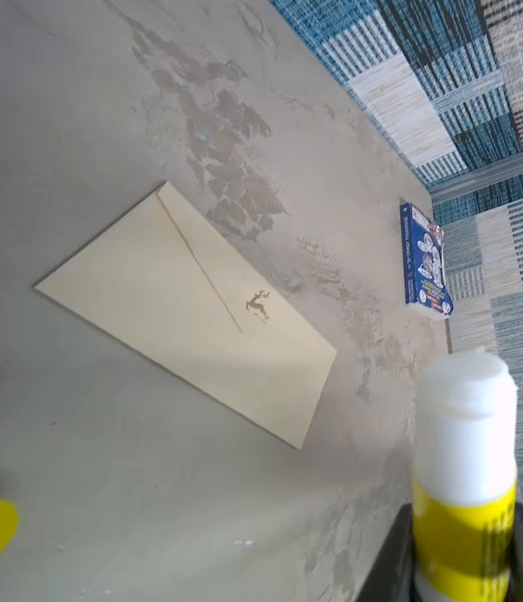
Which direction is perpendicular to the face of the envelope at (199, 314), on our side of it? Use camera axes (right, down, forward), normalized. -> x=0.64, y=-0.21, z=-0.74
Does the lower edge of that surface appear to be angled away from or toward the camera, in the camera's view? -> toward
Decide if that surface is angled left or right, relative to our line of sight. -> right
